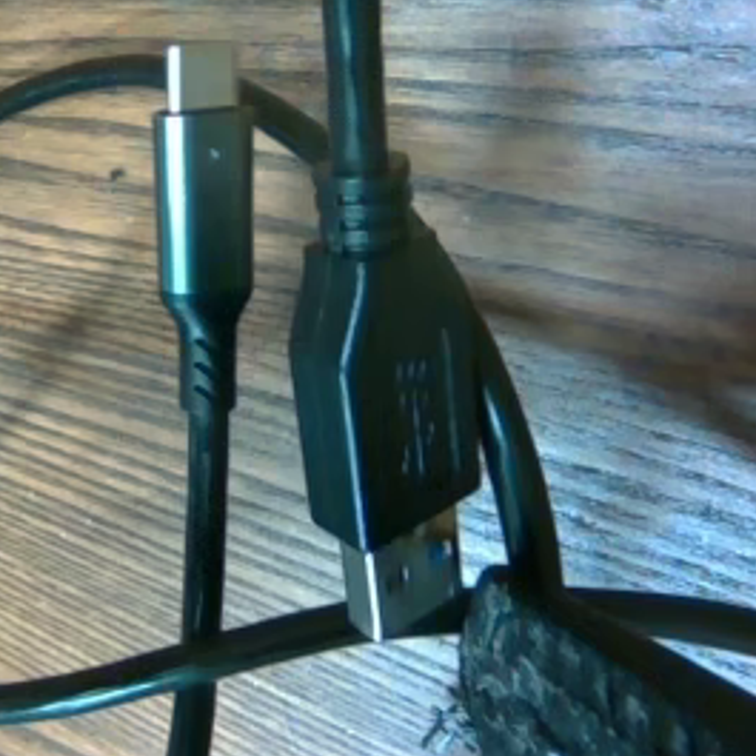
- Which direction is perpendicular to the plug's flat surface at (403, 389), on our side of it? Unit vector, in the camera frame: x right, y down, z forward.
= (0.56, 0.18, -0.81)
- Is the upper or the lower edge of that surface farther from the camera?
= the lower edge
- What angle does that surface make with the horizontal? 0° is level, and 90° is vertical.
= 57°
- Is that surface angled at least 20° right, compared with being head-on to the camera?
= yes
